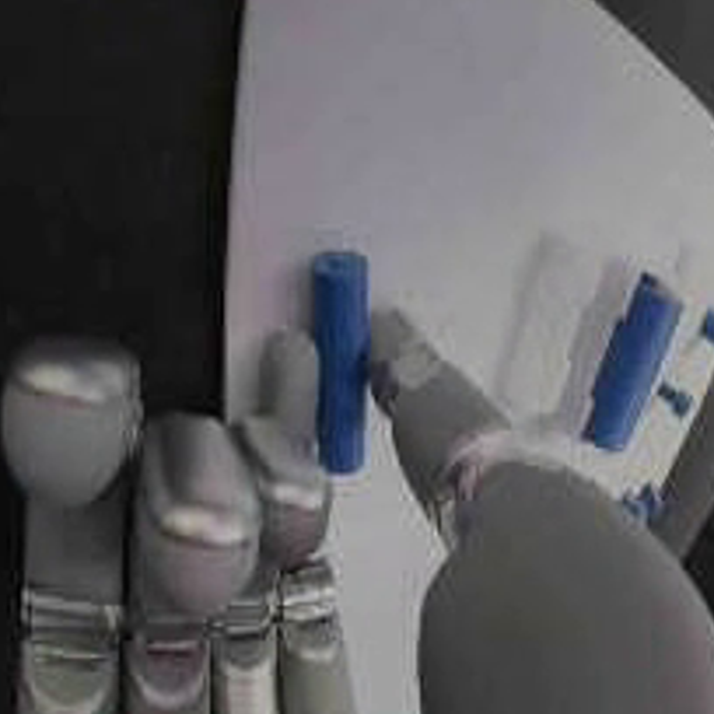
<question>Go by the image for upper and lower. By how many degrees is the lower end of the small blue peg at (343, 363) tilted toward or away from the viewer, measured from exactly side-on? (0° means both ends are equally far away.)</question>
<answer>Away by 31°.</answer>
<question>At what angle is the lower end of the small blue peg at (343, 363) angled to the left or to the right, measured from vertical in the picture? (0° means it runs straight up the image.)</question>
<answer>Right by 3°.</answer>
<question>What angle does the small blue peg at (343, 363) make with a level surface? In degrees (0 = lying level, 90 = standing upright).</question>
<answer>0°.</answer>
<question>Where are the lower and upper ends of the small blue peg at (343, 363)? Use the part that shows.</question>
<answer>(348, 474) and (338, 251)</answer>
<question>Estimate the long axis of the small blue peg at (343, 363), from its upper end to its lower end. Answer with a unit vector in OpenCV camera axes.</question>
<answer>(0.03, 0.87, 0.49)</answer>
